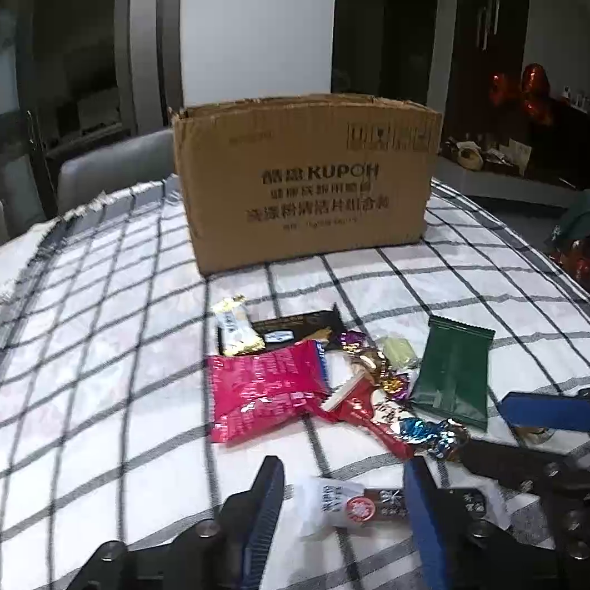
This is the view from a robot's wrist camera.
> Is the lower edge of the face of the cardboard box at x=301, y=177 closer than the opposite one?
no
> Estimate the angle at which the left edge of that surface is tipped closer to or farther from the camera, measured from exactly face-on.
15 degrees closer to the camera
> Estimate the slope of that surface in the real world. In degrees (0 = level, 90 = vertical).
88 degrees
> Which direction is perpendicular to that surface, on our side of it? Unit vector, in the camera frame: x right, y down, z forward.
(0.24, 0.60, -0.77)
